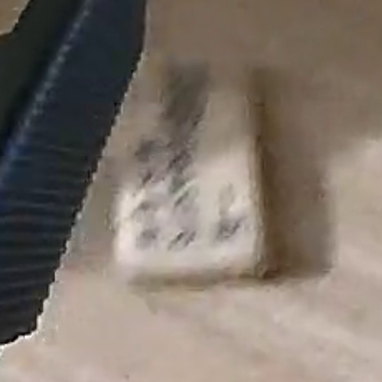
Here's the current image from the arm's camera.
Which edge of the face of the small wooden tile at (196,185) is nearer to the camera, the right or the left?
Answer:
the right edge
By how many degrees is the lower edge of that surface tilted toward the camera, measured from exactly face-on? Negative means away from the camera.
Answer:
19
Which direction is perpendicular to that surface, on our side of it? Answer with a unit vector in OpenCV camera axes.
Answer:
(-0.21, -0.31, -0.93)
